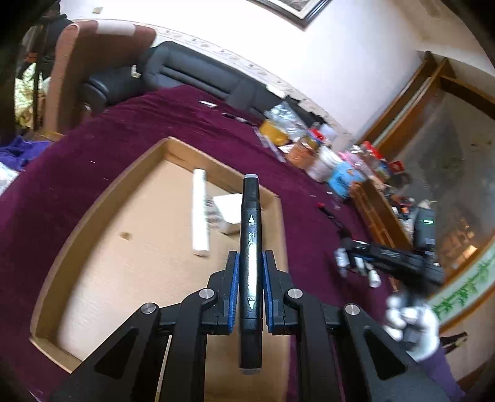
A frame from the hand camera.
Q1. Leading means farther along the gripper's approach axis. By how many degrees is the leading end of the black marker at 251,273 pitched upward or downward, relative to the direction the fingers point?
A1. 44° upward.

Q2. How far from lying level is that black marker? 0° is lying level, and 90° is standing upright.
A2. 13°.

